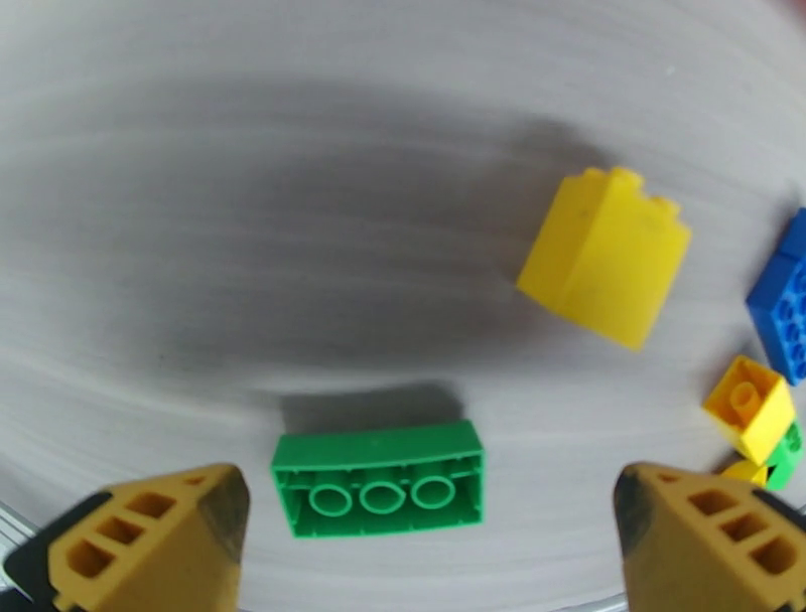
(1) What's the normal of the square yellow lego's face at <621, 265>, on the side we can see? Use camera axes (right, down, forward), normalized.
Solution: (0.04, 0.24, -0.97)
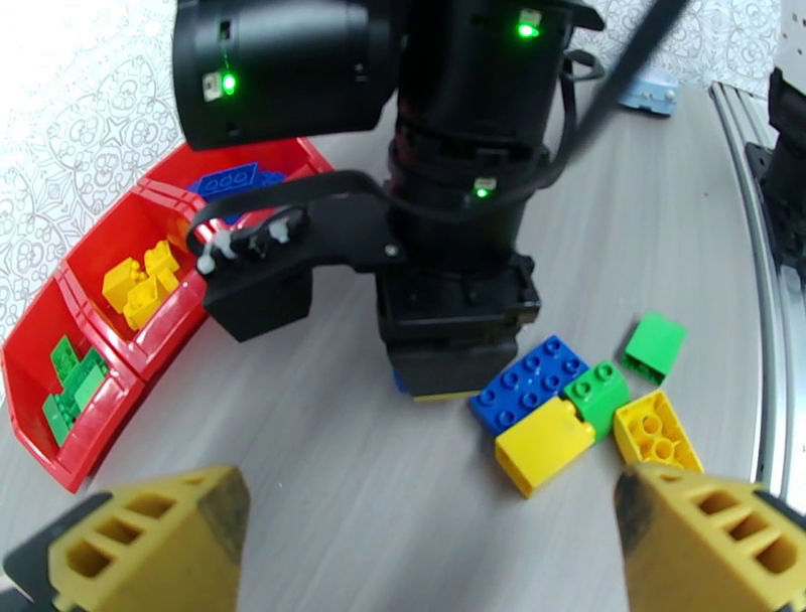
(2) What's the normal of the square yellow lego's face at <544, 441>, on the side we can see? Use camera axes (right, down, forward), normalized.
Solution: (-0.18, -0.60, -0.78)
